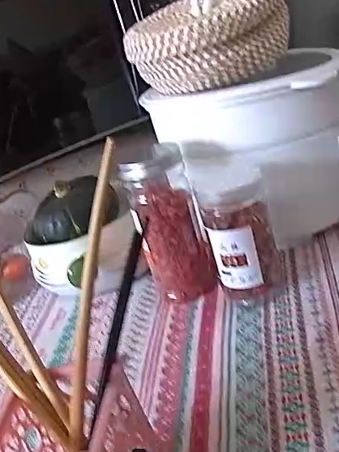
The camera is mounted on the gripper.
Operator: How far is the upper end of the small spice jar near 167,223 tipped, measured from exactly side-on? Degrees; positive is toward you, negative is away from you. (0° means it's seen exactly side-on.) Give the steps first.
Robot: Ends: upper 145,147; lower 190,300
Axis, lower to upper (right, down, forward): [-0.28, -0.90, -0.32]
Result: 19
